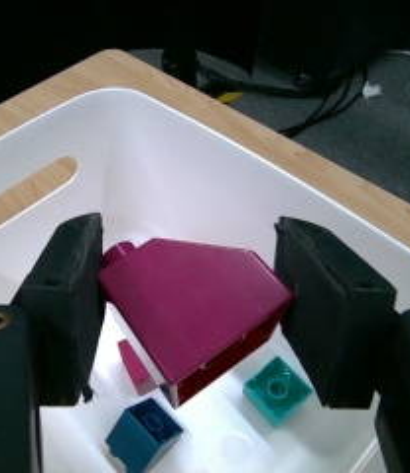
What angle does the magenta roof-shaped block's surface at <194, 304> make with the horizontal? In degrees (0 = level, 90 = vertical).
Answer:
1°.
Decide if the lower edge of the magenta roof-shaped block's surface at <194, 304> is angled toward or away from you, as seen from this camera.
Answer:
Toward me.
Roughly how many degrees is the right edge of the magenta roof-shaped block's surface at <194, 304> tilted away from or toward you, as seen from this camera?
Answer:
Away from me by 1°.
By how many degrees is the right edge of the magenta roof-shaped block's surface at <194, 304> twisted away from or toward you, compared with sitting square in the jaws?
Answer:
Toward me by 4°.
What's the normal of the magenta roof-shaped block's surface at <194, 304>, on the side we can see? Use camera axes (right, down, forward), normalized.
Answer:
[0.03, -0.63, -0.77]
